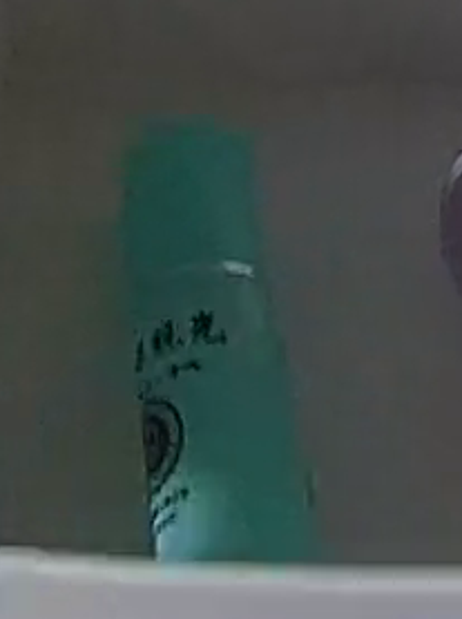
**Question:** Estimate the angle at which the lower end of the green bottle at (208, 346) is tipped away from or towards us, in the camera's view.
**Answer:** 35° towards

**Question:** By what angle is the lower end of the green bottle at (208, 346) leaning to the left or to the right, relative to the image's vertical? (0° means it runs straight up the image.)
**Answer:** 7° right

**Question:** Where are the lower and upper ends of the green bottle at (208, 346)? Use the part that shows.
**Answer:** (241, 572) and (182, 119)

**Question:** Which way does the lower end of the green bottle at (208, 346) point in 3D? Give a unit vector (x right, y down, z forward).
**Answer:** x=0.11, y=0.81, z=-0.58

